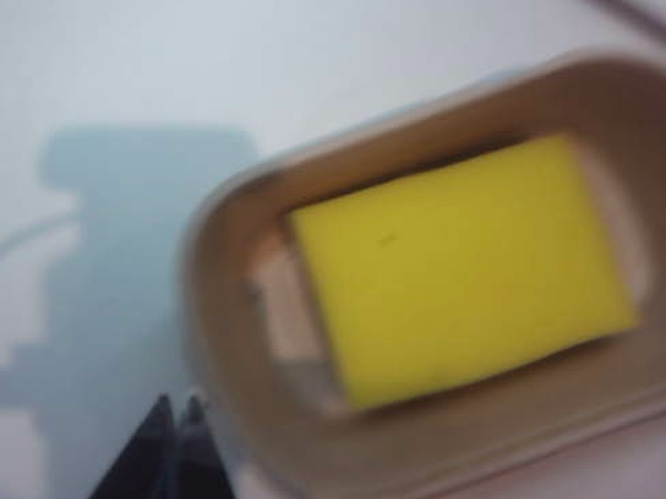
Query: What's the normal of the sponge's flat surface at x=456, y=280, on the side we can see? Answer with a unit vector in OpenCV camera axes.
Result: (0.12, -0.01, -0.99)
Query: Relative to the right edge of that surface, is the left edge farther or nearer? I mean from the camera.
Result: Nearer.
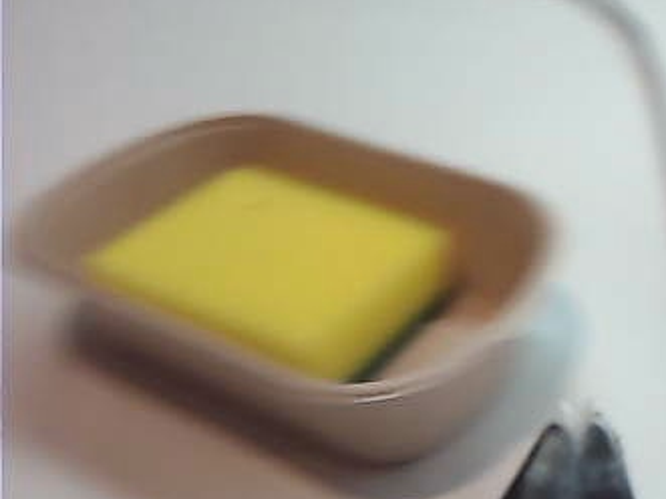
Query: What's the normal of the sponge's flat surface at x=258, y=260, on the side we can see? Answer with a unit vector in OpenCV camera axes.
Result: (-0.16, -0.79, -0.59)
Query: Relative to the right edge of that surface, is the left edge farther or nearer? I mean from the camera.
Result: Farther.
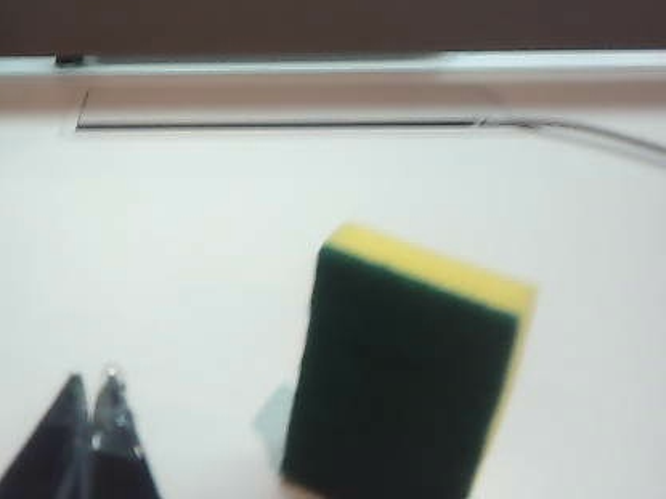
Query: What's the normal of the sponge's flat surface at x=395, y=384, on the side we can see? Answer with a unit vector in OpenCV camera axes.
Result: (-0.37, 0.34, -0.86)
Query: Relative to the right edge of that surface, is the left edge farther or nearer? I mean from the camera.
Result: Farther.
